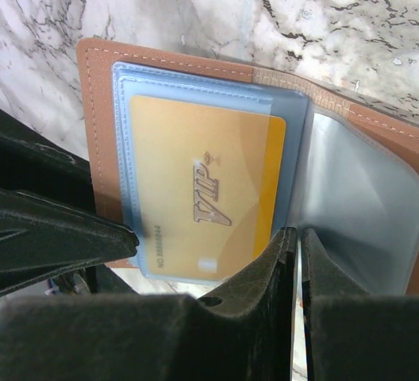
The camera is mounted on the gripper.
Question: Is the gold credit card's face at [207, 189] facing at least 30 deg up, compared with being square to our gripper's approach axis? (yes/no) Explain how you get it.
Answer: Normal (right, down, forward): x=-0.24, y=0.53, z=-0.81
Fingers: x=0.18, y=-0.76, z=0.62
Result: no

